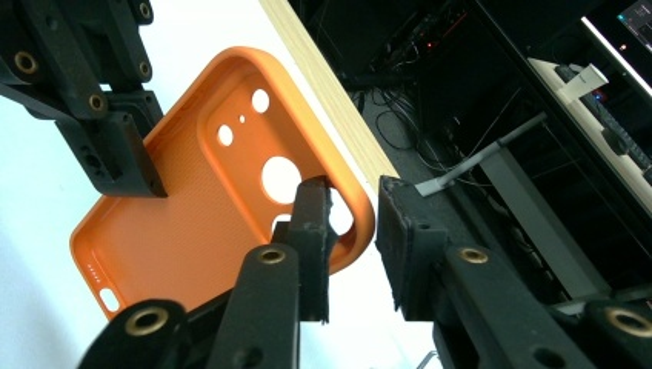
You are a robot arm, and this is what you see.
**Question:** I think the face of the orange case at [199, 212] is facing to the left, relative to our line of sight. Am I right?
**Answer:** yep

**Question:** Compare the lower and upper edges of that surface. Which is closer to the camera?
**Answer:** upper

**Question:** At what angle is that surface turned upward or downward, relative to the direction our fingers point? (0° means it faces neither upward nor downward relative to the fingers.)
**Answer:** up by 3°

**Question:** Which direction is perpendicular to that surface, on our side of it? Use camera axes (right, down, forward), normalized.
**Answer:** [-0.37, 0.25, -0.90]

